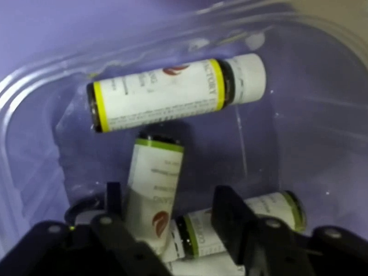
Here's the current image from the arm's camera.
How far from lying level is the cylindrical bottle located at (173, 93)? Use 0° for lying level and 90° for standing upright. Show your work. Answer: Ends: right (265, 73); left (90, 111)
Axis, left to right (right, down, forward): x=0.95, y=-0.20, z=0.23
Up: x=0.25, y=0.29, z=-0.92
Result: 1°
